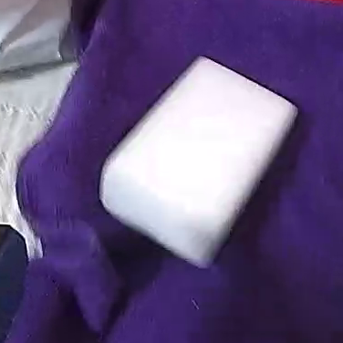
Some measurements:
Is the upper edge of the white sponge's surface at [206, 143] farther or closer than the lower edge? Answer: Farther
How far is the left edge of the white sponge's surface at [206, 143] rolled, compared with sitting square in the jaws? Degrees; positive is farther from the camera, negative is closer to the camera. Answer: -8
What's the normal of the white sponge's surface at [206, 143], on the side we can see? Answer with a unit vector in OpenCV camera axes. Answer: (0.13, -0.56, -0.82)
